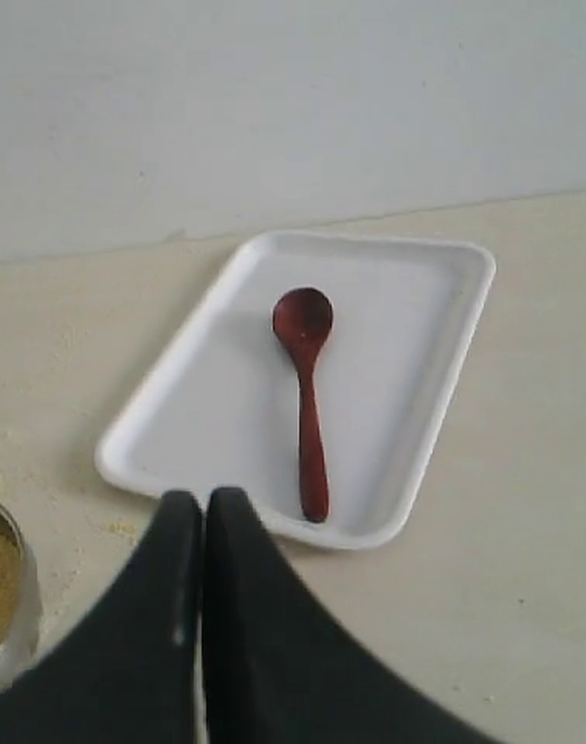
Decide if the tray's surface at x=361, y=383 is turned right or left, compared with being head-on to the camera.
Left.

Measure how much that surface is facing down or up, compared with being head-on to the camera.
Up by 46°.

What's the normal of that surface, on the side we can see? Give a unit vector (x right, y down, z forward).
[-0.18, -0.72, -0.67]

